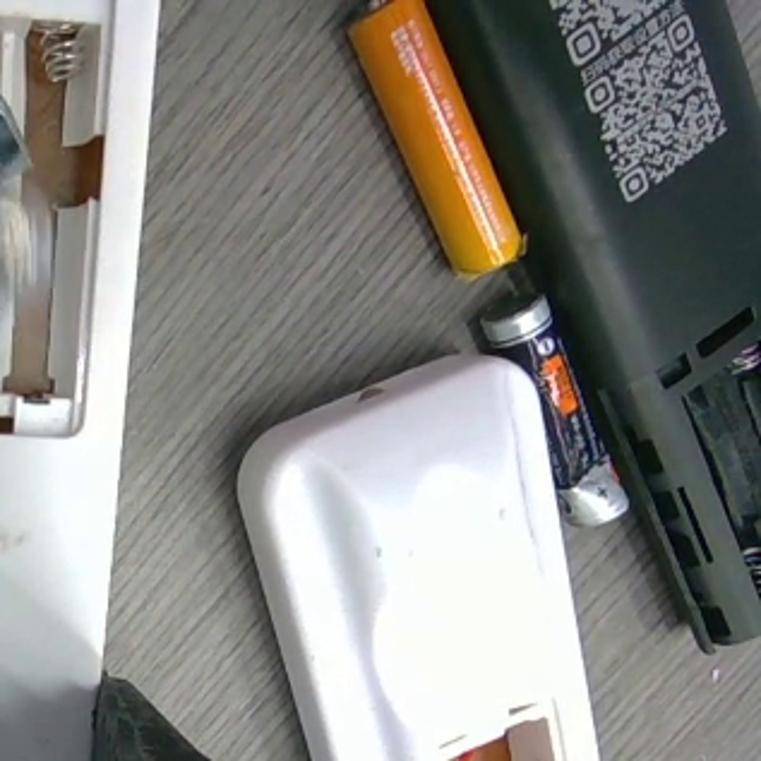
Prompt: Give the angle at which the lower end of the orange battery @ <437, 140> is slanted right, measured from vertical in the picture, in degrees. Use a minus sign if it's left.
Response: 24

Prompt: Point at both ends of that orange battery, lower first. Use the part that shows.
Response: <496, 269> and <376, 4>

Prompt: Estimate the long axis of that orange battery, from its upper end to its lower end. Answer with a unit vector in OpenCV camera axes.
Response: [0.43, 0.86, 0.27]

